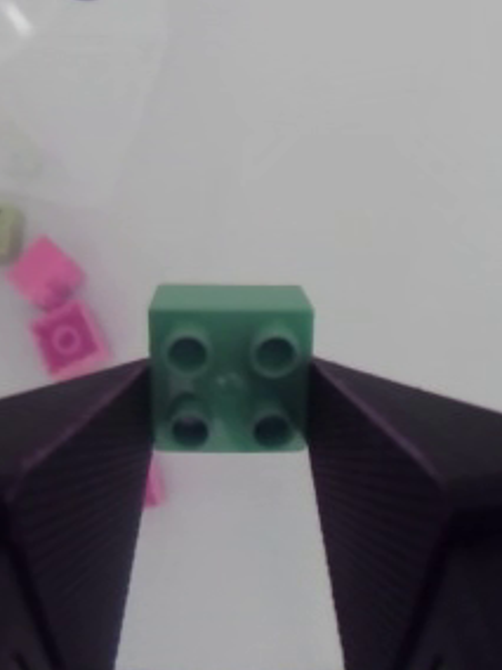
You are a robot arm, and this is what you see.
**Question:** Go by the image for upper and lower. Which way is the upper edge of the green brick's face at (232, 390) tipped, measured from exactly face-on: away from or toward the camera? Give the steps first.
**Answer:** Normal (right, down, forward): [0.03, 0.18, -0.98]
Result: Toward.

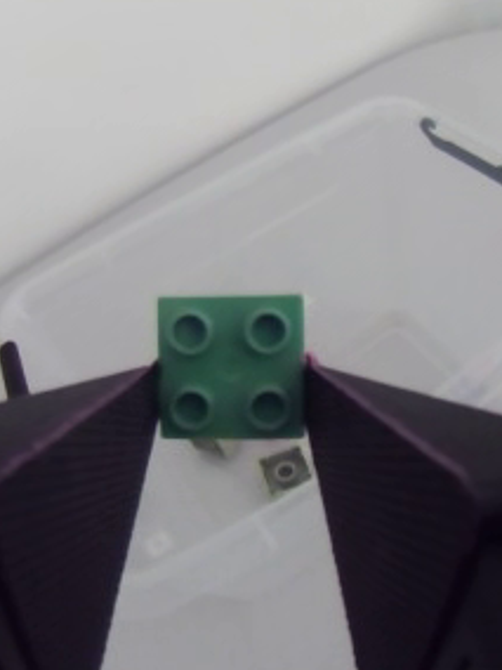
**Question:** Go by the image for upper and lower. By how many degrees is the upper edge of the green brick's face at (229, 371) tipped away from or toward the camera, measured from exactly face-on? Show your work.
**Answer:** Normal (right, down, forward): [-0.01, 0.05, -1.00]
Result: 7 degrees toward.

